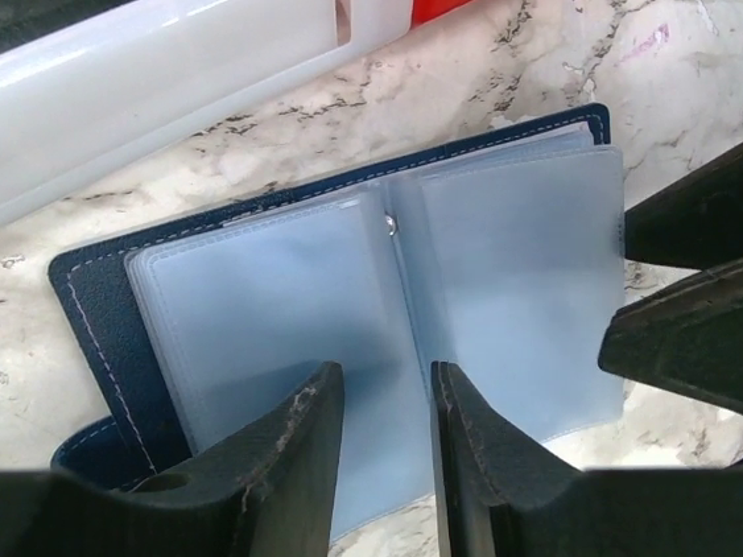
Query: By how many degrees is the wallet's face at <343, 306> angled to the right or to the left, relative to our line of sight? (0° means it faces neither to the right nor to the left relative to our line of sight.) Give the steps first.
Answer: Normal (right, down, forward): (0.30, 0.20, -0.93)
Result: Right by 16°.
